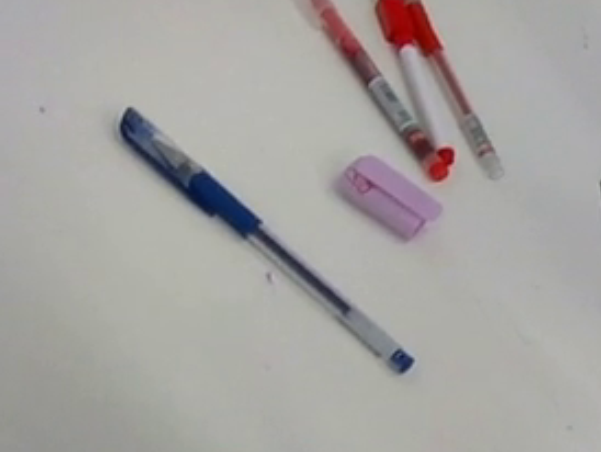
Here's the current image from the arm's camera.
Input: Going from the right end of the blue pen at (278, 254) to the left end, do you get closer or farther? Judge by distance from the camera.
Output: farther
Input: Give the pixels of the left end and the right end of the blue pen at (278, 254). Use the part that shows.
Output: (120, 116) and (408, 368)
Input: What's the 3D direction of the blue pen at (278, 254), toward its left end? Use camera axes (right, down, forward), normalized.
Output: (-0.70, -0.64, 0.31)
